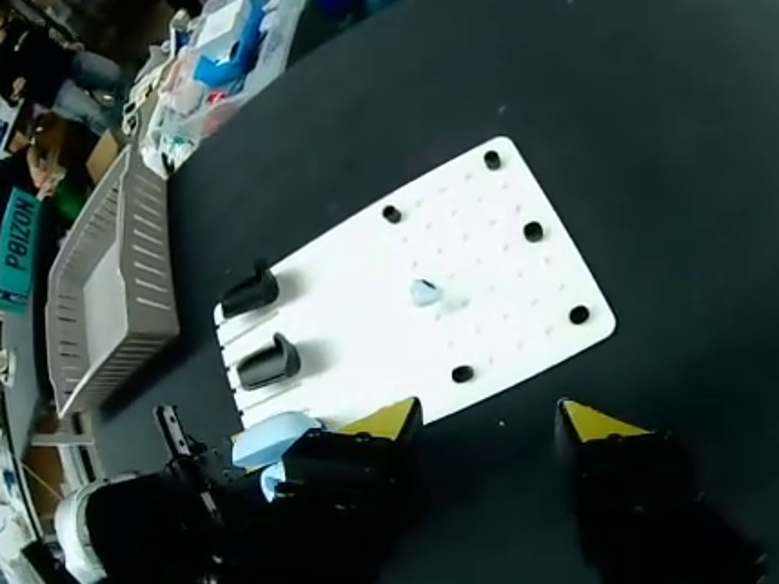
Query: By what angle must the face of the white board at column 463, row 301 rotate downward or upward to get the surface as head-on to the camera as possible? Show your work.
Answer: Normal (right, down, forward): x=-0.41, y=-0.15, z=-0.90
Result: Turn it 7 degrees downward.
